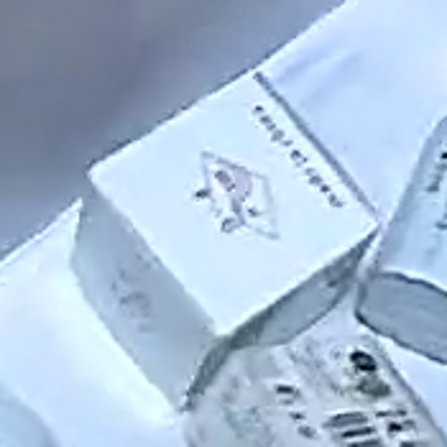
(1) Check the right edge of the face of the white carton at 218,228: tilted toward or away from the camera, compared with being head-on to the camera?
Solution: Away from the camera
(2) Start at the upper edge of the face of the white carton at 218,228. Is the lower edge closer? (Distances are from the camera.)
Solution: Yes
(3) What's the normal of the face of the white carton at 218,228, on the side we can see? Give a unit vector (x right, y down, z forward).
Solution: (0.25, -0.44, -0.86)
